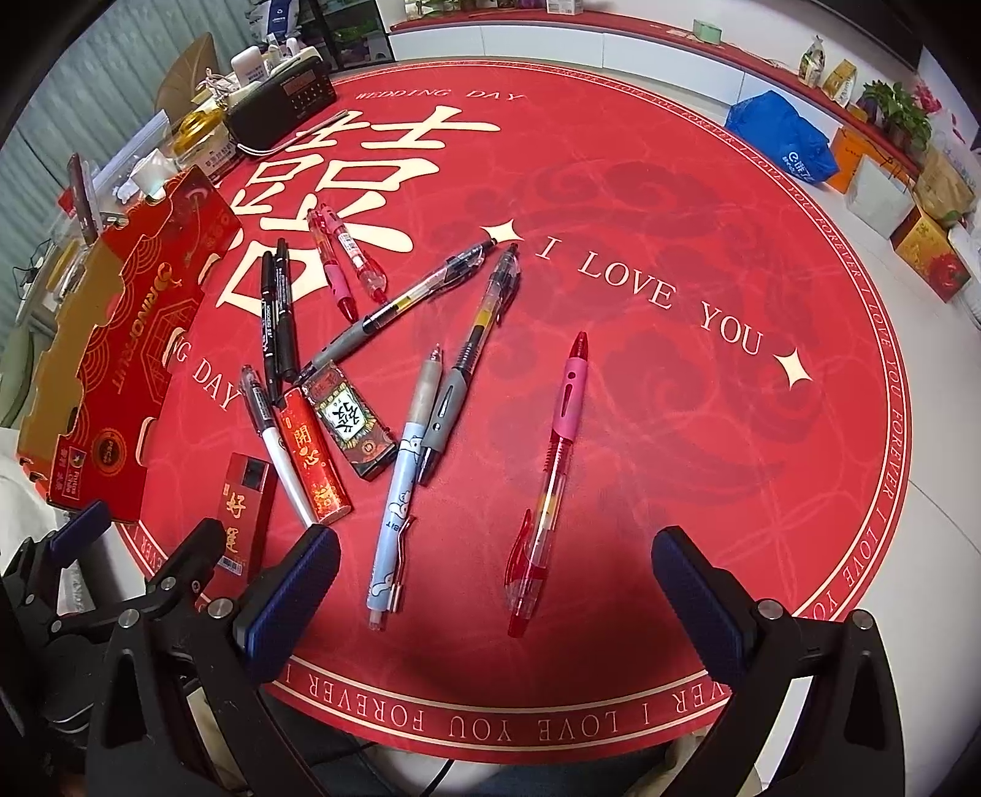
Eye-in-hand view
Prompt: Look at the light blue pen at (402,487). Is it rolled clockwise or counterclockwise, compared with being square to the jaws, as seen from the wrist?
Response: clockwise

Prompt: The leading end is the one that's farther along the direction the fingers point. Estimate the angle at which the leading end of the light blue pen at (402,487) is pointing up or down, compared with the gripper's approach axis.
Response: up by 59°

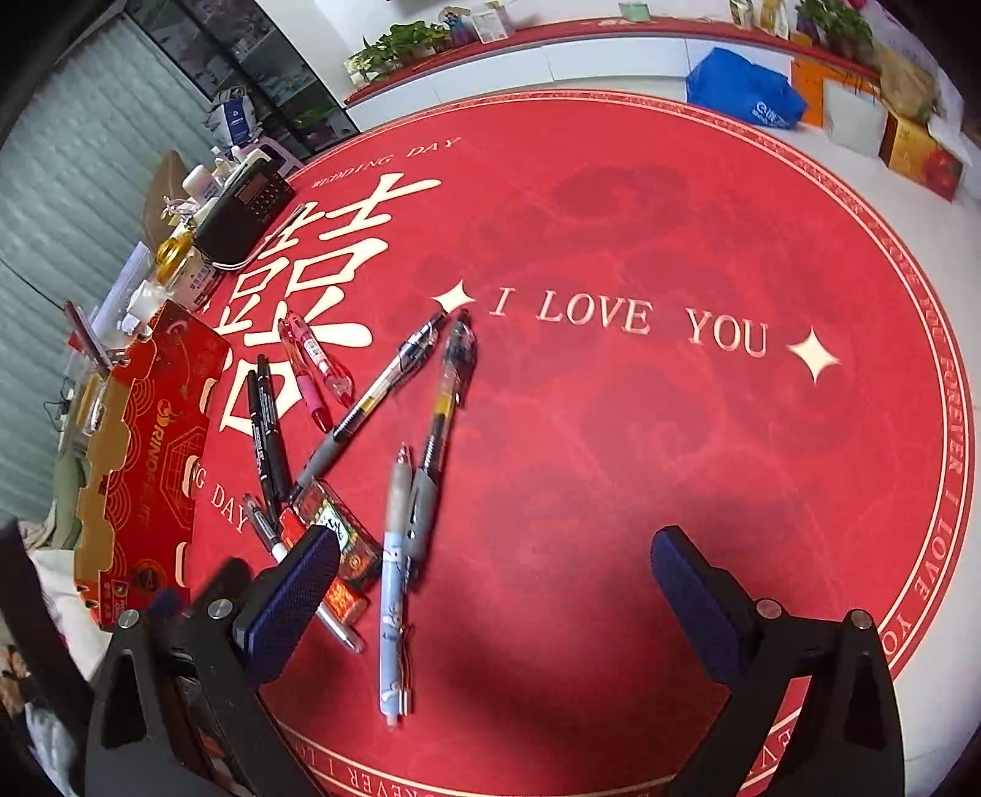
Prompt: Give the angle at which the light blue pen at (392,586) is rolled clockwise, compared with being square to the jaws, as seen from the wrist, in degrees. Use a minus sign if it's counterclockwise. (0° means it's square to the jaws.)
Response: 1

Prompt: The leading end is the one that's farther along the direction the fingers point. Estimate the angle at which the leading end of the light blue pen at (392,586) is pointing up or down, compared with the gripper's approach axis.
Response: up by 53°

